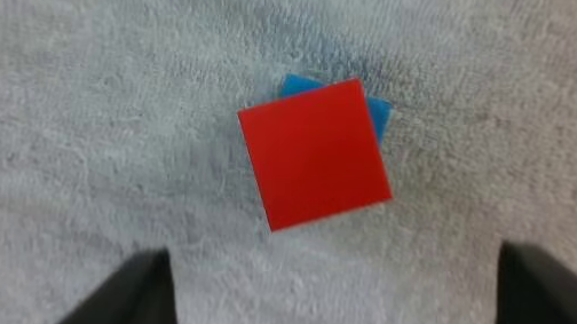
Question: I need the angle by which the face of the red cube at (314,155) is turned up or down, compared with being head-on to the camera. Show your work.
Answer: Normal (right, down, forward): x=0.00, y=0.13, z=-0.99
Result: down by 7°

